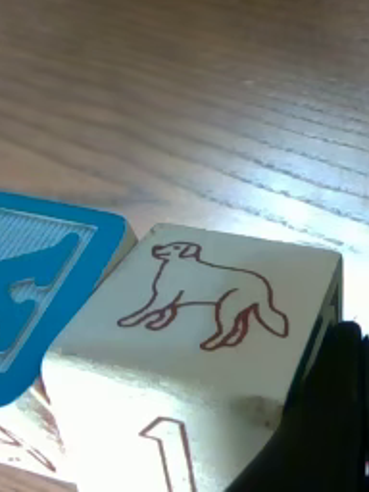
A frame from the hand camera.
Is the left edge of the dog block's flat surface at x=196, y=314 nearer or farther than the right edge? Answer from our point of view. farther
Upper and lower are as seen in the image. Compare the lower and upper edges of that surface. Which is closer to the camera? the lower edge
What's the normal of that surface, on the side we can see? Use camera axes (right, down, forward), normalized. x=-0.13, y=-0.78, z=-0.61
